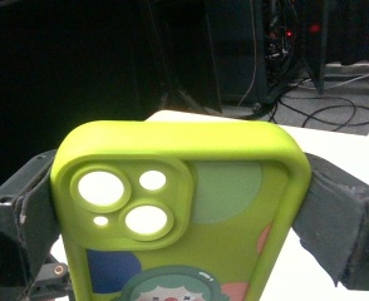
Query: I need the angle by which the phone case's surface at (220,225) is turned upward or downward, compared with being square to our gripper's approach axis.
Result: 9 degrees down
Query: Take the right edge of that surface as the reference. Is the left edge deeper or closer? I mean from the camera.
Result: closer
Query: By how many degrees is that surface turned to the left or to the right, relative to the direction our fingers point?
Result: 3 degrees right
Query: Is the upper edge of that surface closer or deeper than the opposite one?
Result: closer
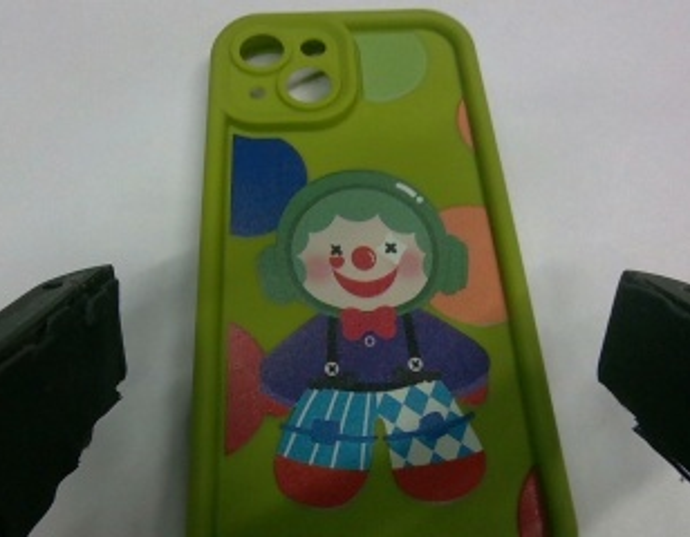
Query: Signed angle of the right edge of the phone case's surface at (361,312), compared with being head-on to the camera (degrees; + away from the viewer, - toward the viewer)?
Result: 5
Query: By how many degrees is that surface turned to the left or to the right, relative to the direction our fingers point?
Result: 0 degrees
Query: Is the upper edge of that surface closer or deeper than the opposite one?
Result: deeper
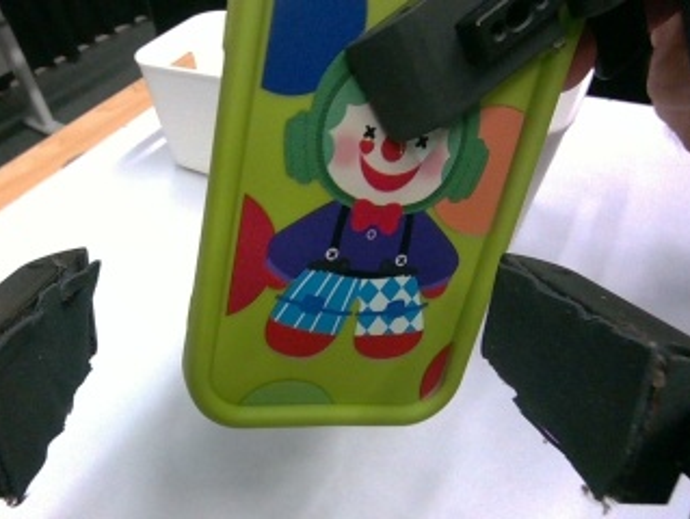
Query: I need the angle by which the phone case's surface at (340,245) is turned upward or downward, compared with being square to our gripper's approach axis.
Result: 2 degrees down
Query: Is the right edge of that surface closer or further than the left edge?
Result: further
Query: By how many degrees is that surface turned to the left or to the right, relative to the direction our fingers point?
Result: 10 degrees right
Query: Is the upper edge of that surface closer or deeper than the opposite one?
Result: closer
